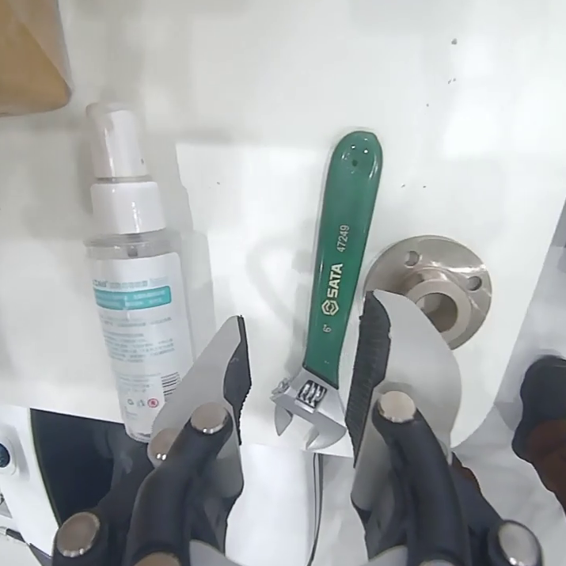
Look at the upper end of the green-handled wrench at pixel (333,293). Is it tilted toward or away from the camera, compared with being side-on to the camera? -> toward
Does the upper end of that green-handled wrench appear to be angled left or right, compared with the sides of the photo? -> right
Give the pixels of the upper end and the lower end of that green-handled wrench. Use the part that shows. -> (362,131) and (304,446)
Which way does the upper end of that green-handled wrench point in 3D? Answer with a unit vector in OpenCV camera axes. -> x=0.12, y=-0.94, z=-0.32
